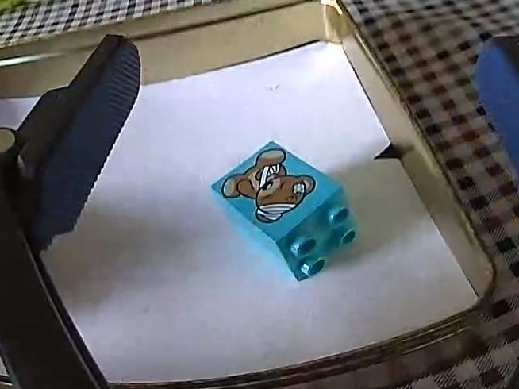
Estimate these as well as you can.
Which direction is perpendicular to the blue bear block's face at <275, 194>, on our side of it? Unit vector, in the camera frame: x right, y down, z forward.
(-0.27, -0.60, -0.76)
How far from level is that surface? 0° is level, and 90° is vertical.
3°
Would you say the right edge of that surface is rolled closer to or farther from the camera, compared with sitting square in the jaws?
closer
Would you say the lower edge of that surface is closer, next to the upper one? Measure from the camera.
yes
